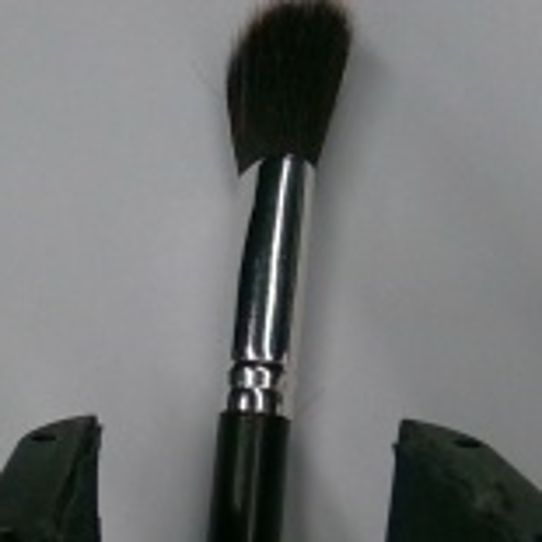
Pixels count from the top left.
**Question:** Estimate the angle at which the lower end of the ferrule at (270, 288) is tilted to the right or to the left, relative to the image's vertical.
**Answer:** left by 5°

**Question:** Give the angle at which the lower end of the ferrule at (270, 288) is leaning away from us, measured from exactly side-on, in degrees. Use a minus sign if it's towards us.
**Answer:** -21

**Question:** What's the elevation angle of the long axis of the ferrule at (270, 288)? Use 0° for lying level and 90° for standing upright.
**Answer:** 3°

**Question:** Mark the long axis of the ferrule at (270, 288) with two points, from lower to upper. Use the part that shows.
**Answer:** (260, 414) and (281, 155)

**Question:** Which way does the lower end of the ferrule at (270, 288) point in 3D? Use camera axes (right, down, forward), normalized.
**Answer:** (-0.07, 0.92, -0.37)

